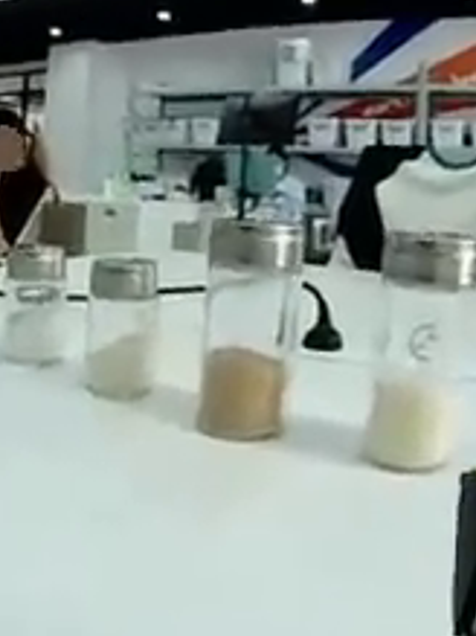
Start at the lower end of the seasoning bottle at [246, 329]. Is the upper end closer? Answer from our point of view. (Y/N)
Y

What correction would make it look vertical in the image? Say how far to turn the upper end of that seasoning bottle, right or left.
turn it left by 8 degrees

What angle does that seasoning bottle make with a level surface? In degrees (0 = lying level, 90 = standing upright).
87 degrees

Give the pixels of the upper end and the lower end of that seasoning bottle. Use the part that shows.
[260, 219] and [230, 439]

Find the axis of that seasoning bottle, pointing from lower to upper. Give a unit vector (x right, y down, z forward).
x=0.12, y=-0.98, z=-0.18

